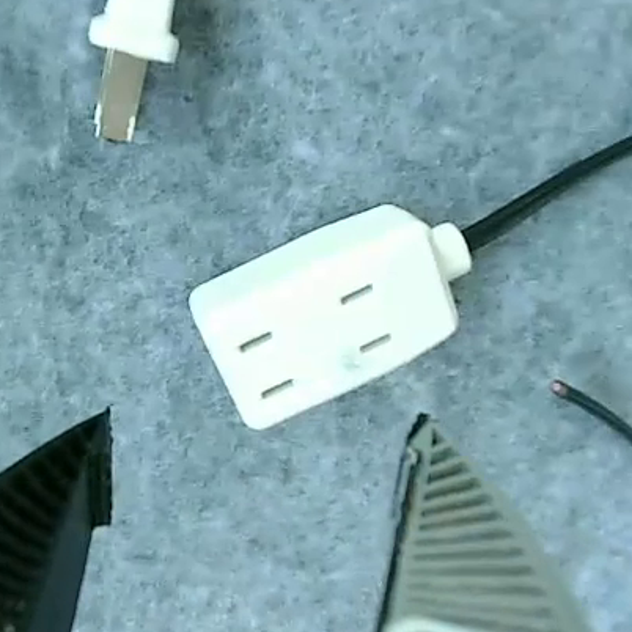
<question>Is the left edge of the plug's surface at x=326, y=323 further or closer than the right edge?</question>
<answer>Closer</answer>
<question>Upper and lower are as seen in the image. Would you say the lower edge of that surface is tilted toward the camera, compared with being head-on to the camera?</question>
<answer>No</answer>
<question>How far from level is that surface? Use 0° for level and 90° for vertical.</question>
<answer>3°</answer>
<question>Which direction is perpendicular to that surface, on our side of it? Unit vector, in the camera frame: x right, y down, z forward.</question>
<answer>(0.24, 0.36, -0.90)</answer>
